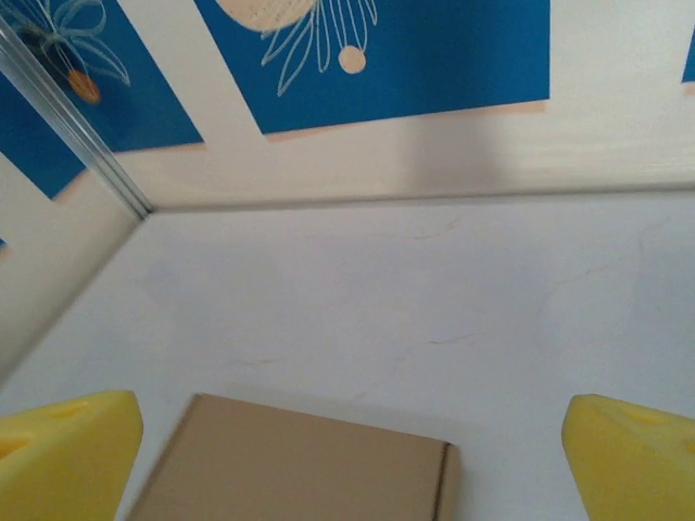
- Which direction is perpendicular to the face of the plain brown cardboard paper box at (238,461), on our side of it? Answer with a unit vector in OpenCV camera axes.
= [-0.26, -0.66, -0.70]
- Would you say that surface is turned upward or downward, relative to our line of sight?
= up
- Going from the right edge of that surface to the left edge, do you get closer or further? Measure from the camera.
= further
